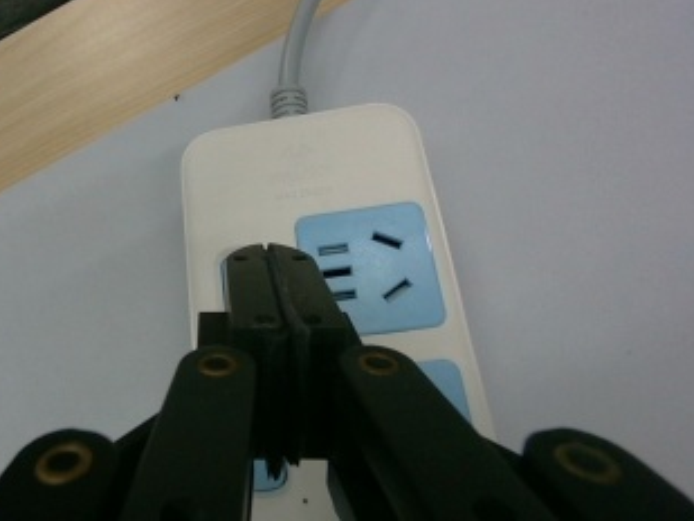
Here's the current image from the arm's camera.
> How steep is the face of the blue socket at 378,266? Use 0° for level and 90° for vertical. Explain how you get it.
Normal (right, down, forward): [0.05, -0.29, -0.96]
Up: [0.07, -0.28, -0.96]
Result: 1 degree
